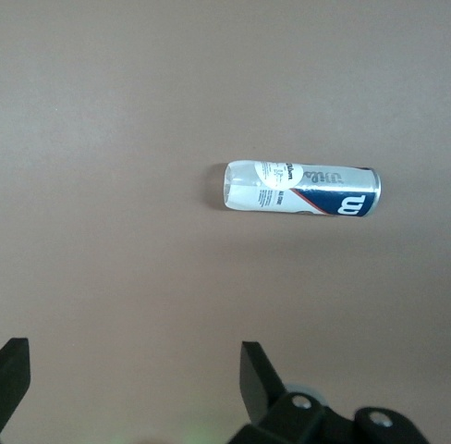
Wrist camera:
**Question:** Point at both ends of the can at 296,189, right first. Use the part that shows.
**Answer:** 381,194 and 223,184

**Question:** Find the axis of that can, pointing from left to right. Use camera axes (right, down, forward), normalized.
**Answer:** (0.99, 0.06, 0.16)

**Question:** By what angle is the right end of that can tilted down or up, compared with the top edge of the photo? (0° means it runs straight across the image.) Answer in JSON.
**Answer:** {"direction": "down", "degrees": 3}

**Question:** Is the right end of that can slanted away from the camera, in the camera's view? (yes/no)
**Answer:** yes

